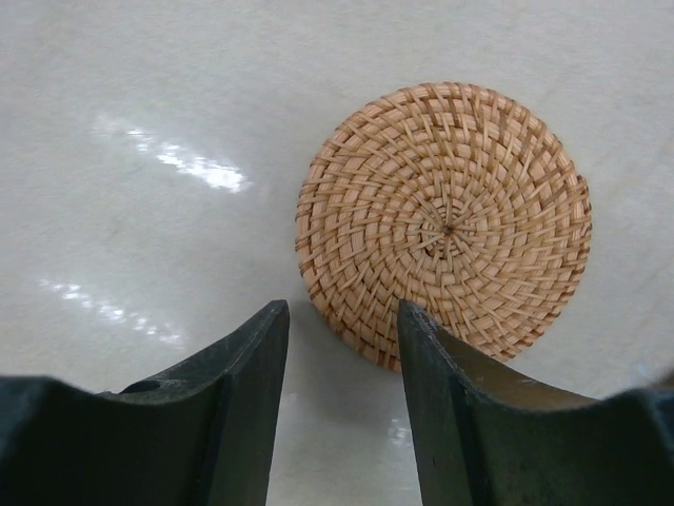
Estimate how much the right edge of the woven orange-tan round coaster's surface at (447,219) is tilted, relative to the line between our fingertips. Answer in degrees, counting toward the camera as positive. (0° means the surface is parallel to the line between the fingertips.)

1

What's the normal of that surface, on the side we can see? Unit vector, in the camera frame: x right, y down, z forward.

[-0.04, 0.02, -1.00]

